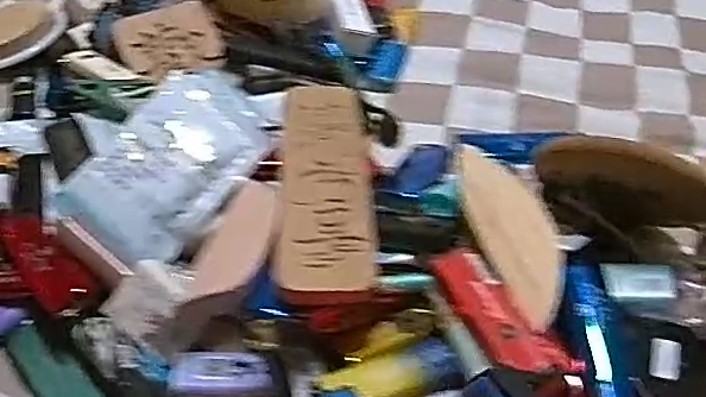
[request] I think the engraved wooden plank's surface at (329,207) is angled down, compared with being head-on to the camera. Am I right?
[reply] no
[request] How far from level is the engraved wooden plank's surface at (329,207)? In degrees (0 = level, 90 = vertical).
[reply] 11°
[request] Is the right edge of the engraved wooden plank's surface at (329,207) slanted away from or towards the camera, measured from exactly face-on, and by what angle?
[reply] away by 2°
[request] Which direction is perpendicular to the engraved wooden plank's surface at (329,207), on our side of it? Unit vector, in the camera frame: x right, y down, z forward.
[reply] x=0.04, y=-0.80, z=-0.60
